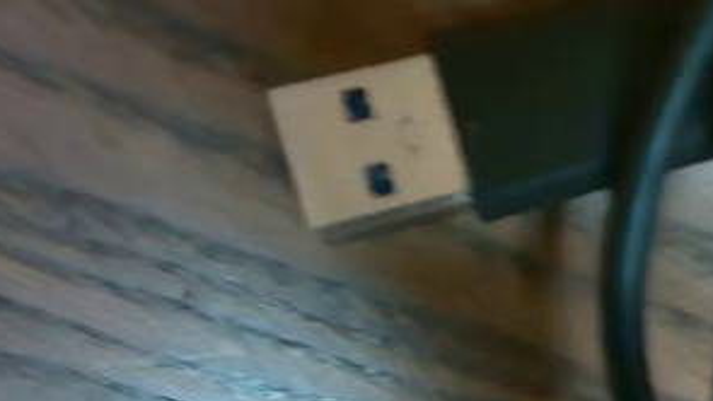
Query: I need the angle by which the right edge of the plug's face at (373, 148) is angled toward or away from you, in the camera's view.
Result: 6° toward.
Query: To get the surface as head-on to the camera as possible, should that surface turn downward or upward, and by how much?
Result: Turn it 10° up.
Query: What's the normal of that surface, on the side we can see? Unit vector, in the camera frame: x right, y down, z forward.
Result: [-0.12, 0.23, -0.97]
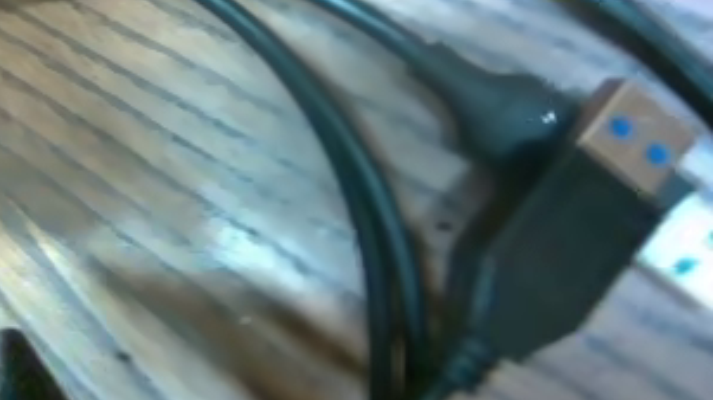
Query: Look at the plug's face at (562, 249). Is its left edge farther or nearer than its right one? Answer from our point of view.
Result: Nearer.
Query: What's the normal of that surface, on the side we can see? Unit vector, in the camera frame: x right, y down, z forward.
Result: [0.39, 0.01, -0.92]
